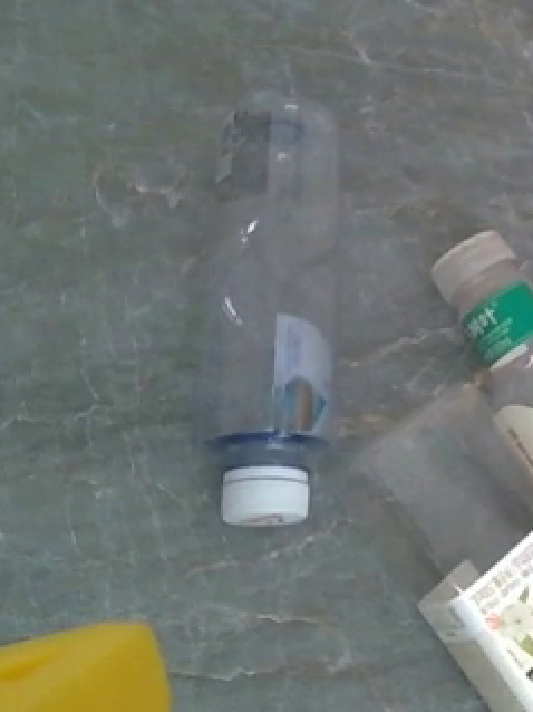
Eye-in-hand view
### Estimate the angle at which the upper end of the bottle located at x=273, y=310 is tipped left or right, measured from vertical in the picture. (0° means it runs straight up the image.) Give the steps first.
Ends: upper x=283, y=93; lower x=263, y=525
Result: 3 degrees right

